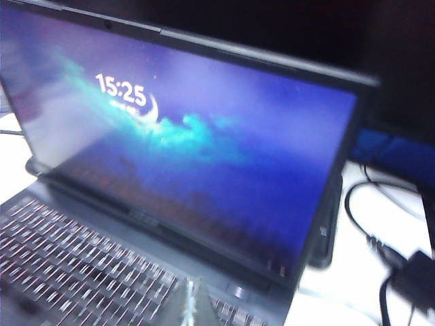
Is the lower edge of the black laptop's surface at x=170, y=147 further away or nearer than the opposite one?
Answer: further away
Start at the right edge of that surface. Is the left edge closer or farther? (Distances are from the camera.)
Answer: farther
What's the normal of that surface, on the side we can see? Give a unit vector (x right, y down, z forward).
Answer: (-0.47, 0.57, -0.67)
